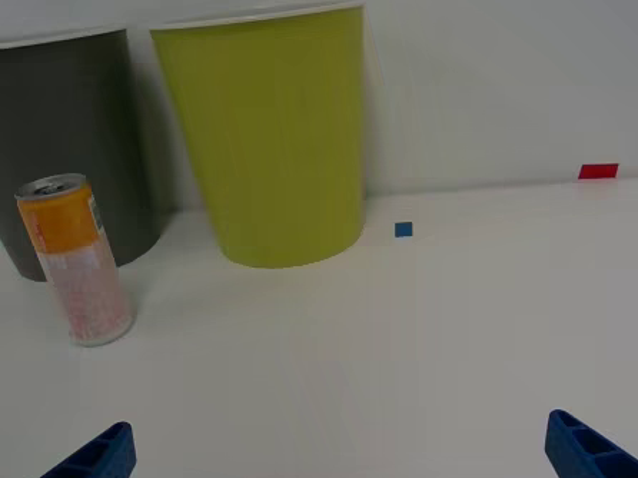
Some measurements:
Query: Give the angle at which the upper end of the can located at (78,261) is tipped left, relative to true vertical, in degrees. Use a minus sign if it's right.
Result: 3
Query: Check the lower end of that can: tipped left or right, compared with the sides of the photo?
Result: right
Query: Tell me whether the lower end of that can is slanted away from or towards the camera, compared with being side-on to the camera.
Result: away
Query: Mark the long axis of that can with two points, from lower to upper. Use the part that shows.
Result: (111,341) and (44,178)
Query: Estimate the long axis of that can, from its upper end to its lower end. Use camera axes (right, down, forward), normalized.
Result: (0.15, 0.88, 0.44)
